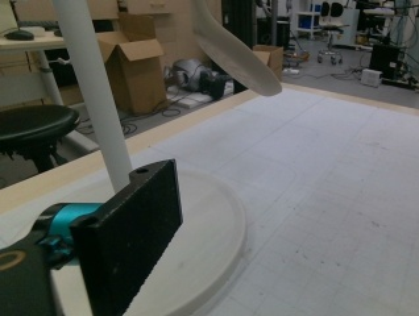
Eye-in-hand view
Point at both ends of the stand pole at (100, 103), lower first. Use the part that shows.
(125, 189) and (69, 0)
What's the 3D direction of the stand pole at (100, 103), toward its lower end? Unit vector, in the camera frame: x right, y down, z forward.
(0.08, 0.85, 0.51)
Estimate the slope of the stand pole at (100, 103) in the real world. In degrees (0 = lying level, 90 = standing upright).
88 degrees
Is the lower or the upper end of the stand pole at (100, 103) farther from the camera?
the lower end
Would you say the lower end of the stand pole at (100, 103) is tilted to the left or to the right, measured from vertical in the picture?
to the right
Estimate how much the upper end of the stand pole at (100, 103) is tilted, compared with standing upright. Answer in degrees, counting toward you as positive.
1
